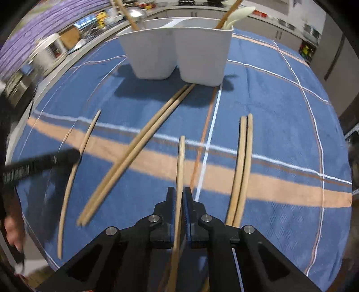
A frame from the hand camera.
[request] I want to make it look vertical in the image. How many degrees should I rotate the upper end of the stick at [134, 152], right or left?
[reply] Turn it left by 38°.
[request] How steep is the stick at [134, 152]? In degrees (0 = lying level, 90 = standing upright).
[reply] 0°.
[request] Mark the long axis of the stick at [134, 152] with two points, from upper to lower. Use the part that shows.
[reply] [195, 84] and [83, 225]
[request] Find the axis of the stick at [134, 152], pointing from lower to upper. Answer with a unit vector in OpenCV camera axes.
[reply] x=0.57, y=-0.76, z=0.32
